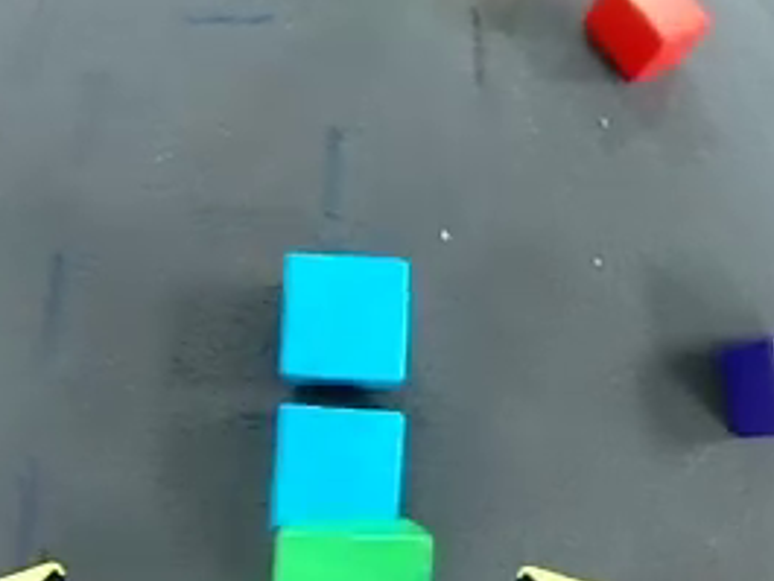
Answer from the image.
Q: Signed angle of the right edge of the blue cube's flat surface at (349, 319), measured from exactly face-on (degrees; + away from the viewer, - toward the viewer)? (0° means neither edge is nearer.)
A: 1
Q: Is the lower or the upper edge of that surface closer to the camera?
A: lower
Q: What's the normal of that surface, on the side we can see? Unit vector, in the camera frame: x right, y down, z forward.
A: x=0.08, y=-0.23, z=-0.97
